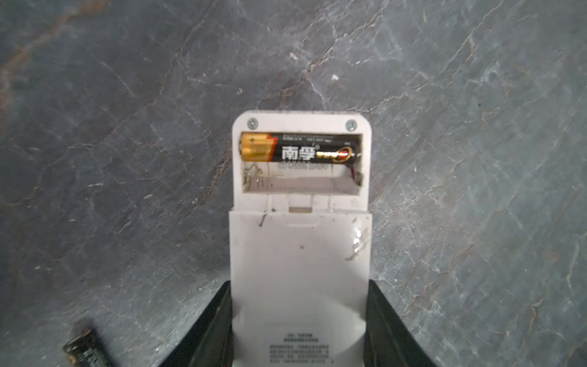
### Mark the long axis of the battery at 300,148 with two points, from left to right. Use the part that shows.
240,146 and 360,151

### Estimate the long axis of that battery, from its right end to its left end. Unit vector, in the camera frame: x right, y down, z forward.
x=-1.00, y=-0.04, z=-0.02

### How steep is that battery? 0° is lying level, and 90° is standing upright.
10 degrees

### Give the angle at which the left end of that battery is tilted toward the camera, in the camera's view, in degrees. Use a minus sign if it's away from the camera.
3

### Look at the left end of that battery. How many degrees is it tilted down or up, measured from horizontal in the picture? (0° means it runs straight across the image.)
3 degrees up

